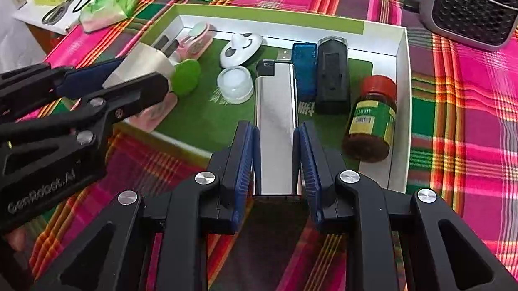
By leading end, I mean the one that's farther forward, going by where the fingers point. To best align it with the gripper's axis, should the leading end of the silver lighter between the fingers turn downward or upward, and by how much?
turn it 40° downward
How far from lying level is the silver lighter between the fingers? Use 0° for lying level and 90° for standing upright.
9°
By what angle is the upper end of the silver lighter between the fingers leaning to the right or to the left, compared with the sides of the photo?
1° to the left
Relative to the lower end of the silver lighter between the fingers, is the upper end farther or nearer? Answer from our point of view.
farther
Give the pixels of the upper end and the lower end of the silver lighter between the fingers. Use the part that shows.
(275, 59) and (276, 199)
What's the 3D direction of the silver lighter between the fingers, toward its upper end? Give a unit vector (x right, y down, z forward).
(0.02, -0.96, 0.29)
